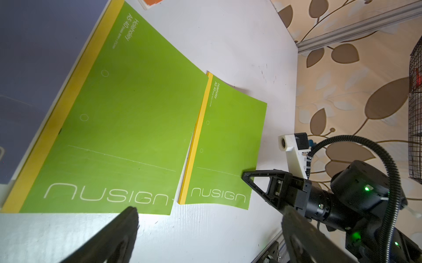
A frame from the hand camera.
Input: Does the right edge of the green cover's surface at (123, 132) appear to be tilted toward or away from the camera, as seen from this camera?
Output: away
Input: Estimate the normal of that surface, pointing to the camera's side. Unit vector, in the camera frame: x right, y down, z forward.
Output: [0.71, 0.03, -0.70]
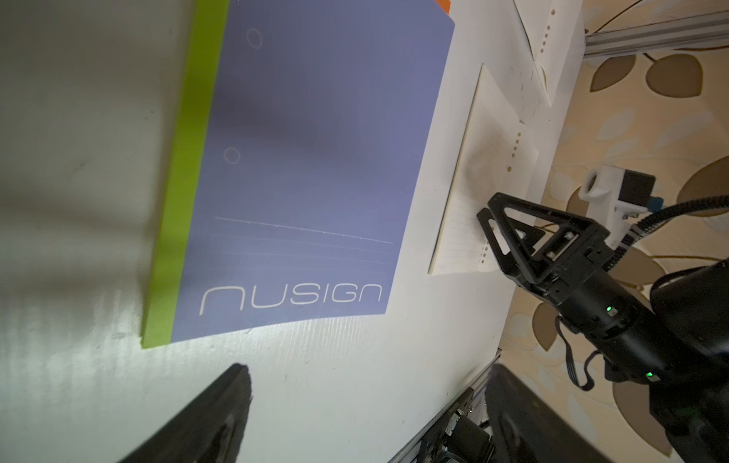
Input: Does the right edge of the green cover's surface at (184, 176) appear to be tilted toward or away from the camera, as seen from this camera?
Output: away
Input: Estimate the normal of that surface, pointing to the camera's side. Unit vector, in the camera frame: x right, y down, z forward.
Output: [0.71, 0.25, -0.66]
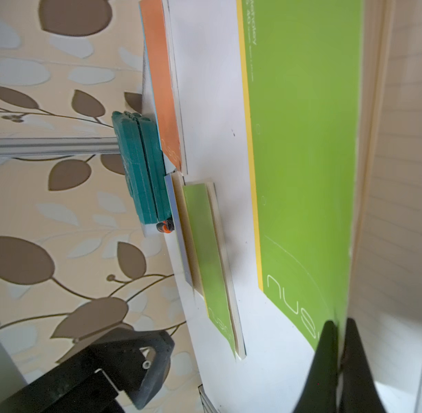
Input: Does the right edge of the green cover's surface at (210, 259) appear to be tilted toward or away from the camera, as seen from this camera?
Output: toward
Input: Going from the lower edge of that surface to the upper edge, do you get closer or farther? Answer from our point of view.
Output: closer
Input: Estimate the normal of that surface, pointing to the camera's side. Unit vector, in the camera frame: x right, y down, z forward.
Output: [-0.94, 0.20, -0.28]
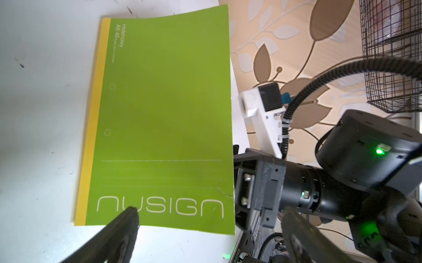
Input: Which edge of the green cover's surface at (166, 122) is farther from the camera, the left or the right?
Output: left
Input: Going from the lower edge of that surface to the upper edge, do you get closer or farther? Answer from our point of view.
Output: farther
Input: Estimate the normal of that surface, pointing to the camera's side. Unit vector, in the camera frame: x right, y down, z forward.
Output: [-0.13, -0.19, -0.97]
